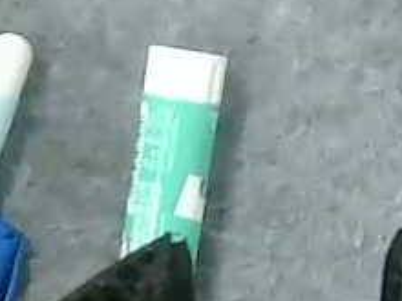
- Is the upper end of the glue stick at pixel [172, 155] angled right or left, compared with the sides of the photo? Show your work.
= Ends: upper [190, 49]; lower [153, 261]
Result: right
